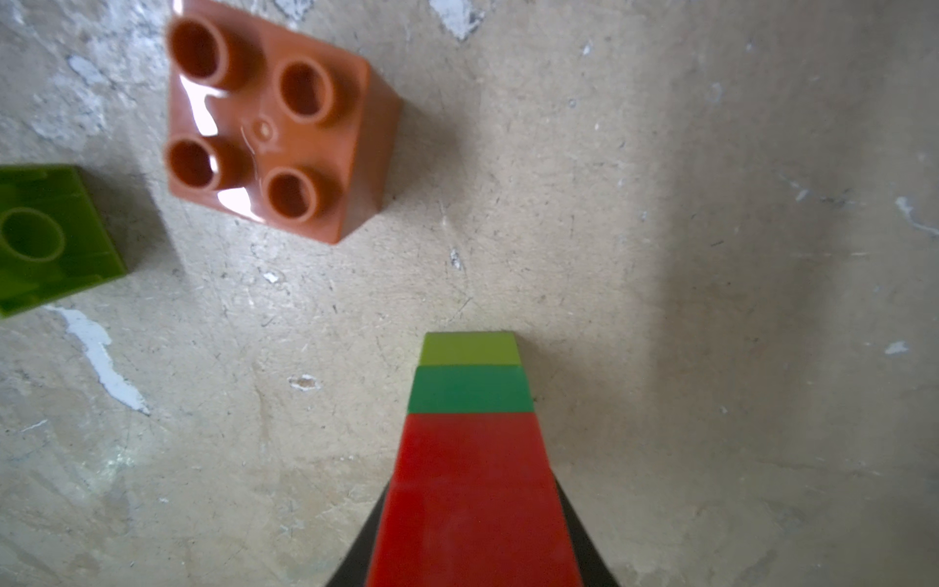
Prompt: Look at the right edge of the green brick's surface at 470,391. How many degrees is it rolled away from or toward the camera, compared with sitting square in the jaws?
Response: Away by 1°.

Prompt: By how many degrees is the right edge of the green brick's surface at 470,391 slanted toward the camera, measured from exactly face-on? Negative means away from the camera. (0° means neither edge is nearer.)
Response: -2

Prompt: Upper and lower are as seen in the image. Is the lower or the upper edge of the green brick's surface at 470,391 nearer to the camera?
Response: Lower.

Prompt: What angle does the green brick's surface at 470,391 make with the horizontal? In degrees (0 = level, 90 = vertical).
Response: 87°.

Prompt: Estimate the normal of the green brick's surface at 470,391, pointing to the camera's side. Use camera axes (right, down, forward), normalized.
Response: [0.02, -0.91, -0.41]

